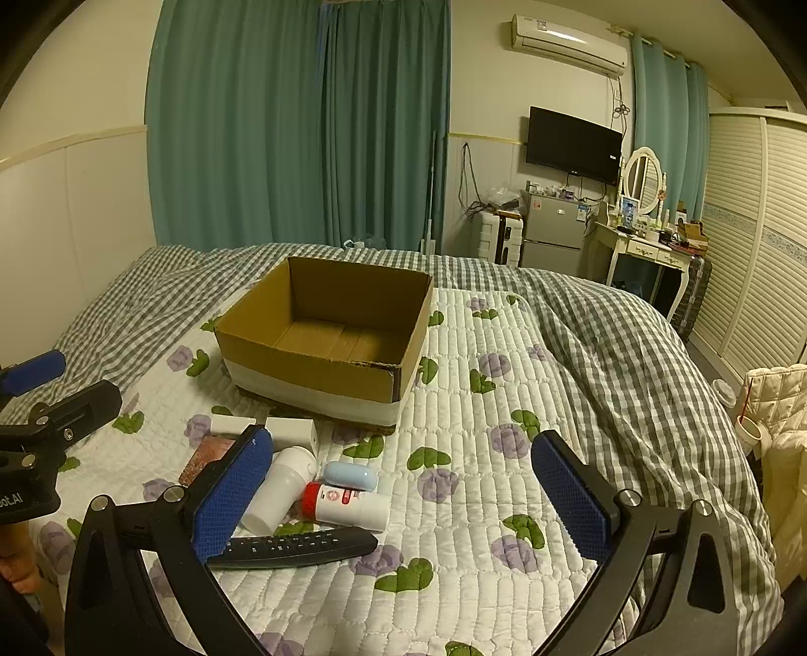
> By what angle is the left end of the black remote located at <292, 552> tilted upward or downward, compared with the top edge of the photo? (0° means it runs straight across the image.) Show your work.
Ends: left <207, 557>; right <376, 536>
Result: Downward by 7°.
